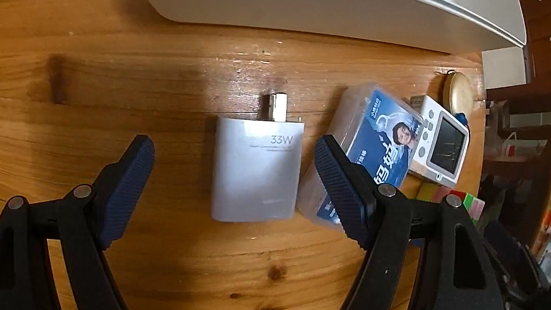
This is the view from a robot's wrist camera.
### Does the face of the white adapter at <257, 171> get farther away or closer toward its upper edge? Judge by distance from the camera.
Closer.

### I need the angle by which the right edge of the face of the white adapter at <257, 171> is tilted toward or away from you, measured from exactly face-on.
Away from me by 14 degrees.

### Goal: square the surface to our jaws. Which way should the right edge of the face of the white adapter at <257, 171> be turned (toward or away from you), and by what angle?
Turn it toward me by 7 degrees.

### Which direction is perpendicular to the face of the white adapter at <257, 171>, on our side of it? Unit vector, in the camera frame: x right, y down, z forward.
x=0.30, y=0.20, z=-0.93

